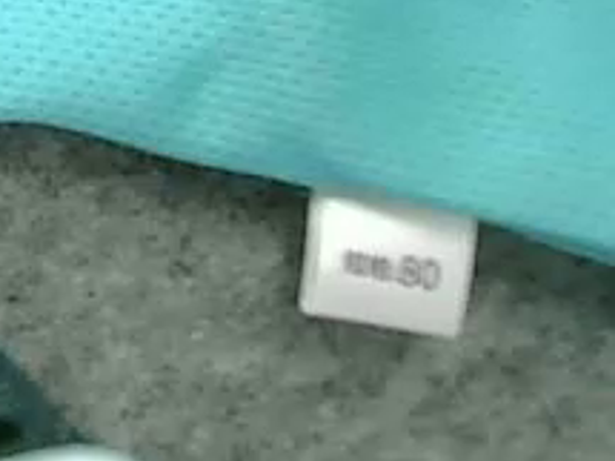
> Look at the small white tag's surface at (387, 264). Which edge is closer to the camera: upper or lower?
upper
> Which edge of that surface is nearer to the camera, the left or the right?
left
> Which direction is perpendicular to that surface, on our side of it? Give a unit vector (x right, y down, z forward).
(0.23, 0.43, -0.87)
